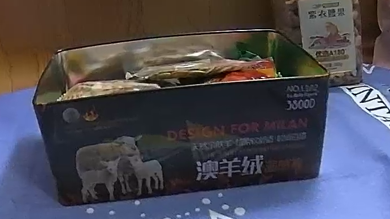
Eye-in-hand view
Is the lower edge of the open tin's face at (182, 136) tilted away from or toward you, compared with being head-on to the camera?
away from me
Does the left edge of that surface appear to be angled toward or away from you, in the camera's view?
toward me
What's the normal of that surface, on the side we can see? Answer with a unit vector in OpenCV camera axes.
x=0.17, y=0.41, z=-0.90
